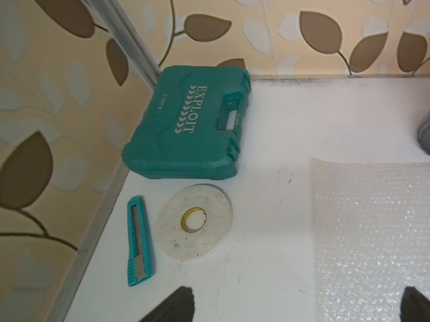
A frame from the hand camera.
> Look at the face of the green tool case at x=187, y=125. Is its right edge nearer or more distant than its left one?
Nearer.
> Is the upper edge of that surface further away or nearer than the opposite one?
Further away.
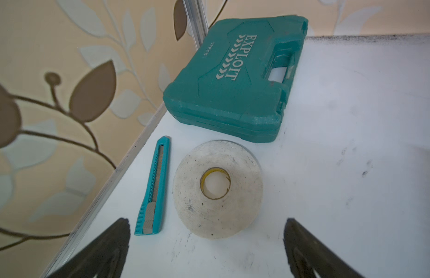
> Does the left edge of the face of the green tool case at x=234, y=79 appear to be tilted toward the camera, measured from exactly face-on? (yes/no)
No.
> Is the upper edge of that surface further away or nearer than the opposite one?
Further away.
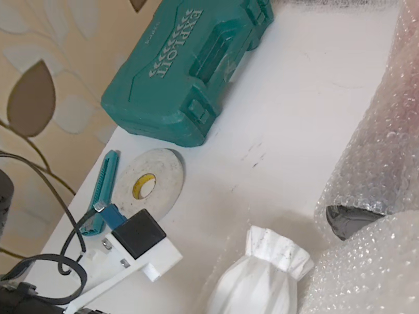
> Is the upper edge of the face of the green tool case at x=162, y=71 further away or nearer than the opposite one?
Further away.
